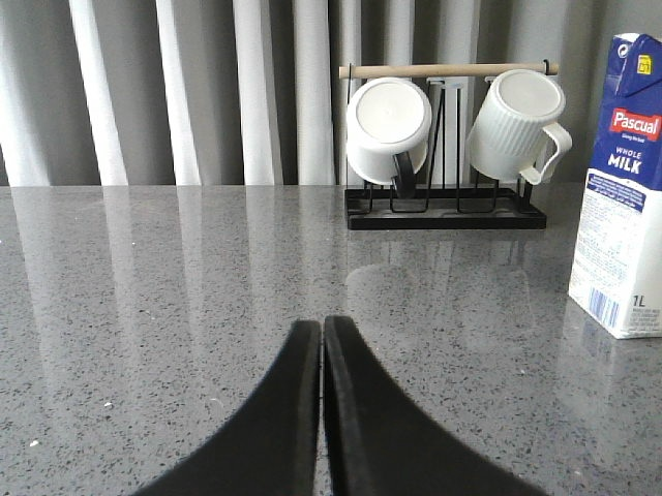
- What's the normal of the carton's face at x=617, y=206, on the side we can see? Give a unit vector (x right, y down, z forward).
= [-0.99, 0.01, -0.11]
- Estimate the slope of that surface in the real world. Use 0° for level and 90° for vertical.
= 87°.
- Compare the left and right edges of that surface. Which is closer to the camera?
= Right.
